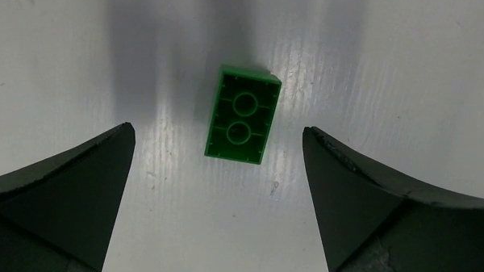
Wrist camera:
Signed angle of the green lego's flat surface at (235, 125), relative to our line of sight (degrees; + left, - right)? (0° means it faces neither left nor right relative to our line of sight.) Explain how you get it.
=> Normal (right, down, forward): x=0.09, y=0.36, z=-0.93
Result: -5
